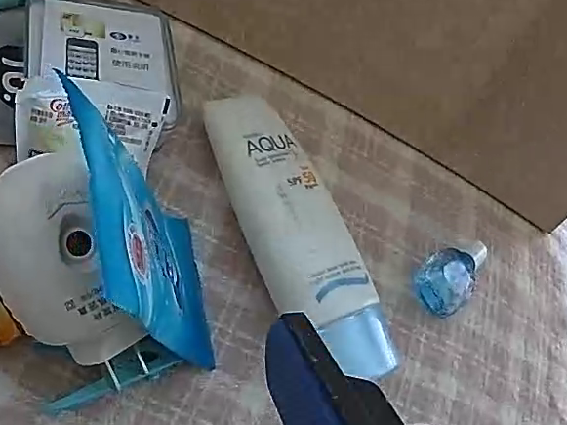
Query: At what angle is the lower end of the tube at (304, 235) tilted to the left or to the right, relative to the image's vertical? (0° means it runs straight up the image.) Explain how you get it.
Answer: Ends: lower (378, 378); upper (222, 94)
Result: 29 degrees to the right
